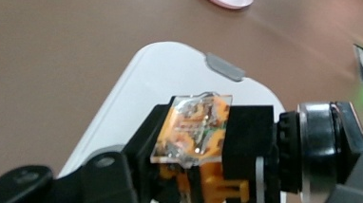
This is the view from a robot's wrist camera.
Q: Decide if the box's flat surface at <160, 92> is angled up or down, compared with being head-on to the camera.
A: up
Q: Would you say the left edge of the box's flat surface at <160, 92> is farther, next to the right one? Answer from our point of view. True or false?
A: false
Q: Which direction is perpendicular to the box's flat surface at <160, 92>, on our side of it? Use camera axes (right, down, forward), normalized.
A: (0.38, -0.55, -0.75)
